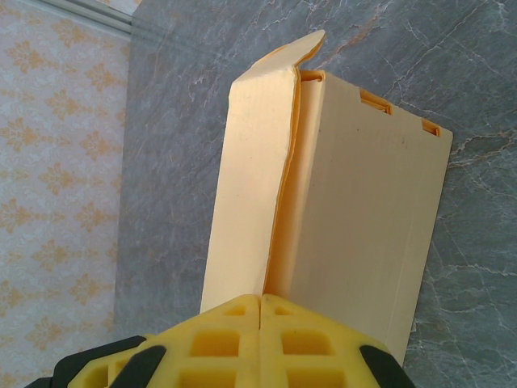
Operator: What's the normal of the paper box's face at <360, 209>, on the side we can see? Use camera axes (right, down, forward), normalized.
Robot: [0.60, 0.18, -0.78]
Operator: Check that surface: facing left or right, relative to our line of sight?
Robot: Right.
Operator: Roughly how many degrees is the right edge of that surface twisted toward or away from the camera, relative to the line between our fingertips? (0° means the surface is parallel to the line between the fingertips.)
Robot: Away by 38 degrees.
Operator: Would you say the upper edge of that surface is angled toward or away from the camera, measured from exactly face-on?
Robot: Toward.
